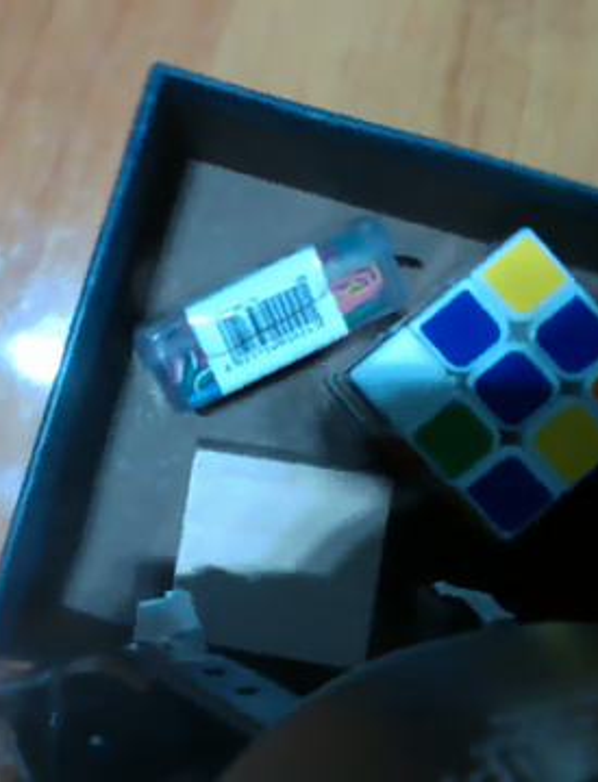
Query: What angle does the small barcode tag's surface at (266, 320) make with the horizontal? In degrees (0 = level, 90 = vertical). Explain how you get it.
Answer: Normal (right, down, forward): x=0.22, y=0.04, z=-0.98
Up: x=0.13, y=-0.03, z=-0.99
Result: 6°
